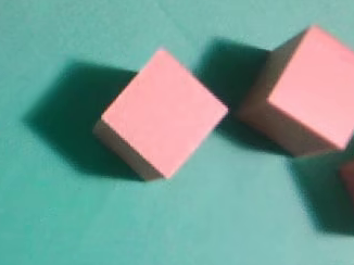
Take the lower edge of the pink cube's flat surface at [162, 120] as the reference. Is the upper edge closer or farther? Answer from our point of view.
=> farther
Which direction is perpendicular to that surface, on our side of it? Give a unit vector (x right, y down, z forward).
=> [0.26, -0.19, -0.95]
